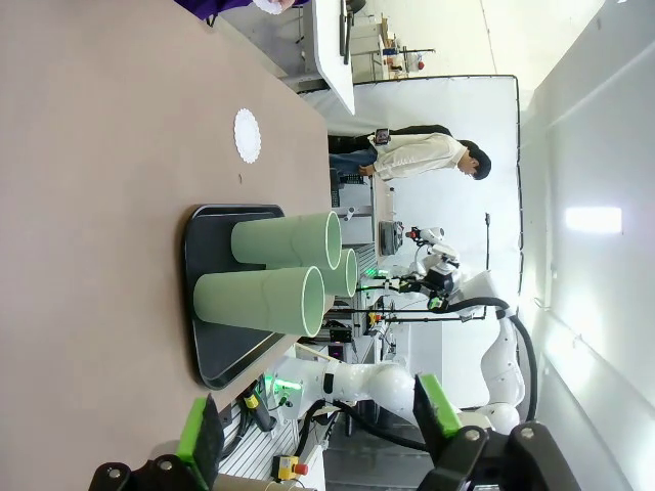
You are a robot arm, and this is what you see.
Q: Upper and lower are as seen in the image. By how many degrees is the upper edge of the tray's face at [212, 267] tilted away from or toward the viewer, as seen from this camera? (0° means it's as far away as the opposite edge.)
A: toward by 4 degrees
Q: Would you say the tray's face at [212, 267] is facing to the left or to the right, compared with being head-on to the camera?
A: right
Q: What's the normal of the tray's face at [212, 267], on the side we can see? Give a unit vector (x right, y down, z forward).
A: x=0.97, y=0.02, z=-0.24
